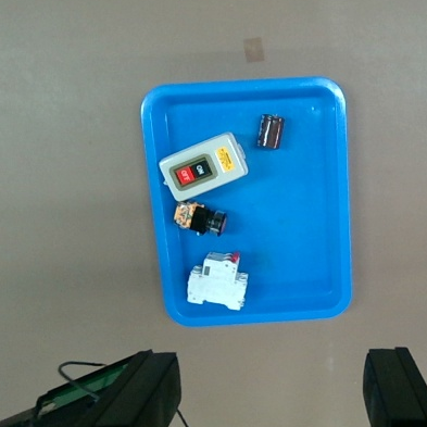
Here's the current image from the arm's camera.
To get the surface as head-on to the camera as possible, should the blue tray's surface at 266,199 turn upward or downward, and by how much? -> Turn it 10 degrees upward
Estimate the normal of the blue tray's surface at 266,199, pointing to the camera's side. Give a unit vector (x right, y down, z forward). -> (-0.15, 0.21, -0.97)
